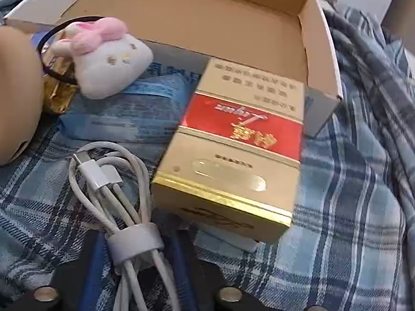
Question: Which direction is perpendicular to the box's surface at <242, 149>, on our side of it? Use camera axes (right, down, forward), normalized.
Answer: [0.10, -0.60, -0.80]

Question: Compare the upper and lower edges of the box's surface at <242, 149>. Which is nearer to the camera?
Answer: lower

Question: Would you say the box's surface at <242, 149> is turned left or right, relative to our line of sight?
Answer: right

